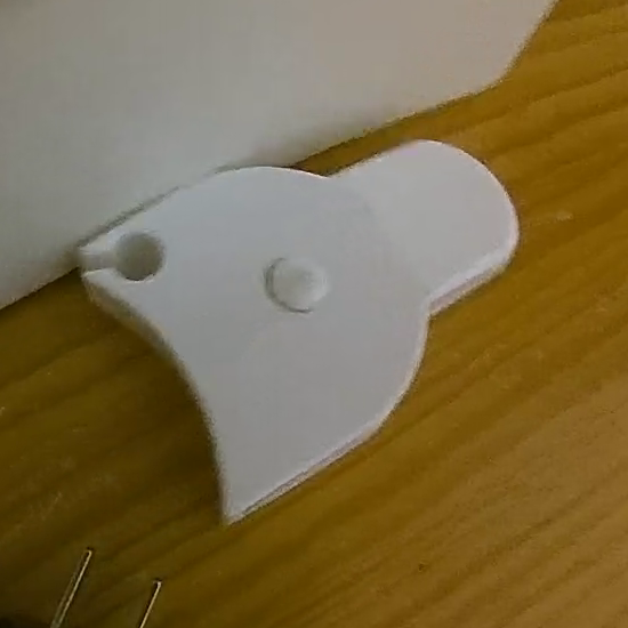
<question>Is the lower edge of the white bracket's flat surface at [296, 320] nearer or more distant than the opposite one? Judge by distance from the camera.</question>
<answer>nearer</answer>
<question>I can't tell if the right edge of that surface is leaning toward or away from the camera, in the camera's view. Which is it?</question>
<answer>away</answer>
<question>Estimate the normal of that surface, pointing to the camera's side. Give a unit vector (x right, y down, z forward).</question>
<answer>(0.17, -0.35, -0.92)</answer>
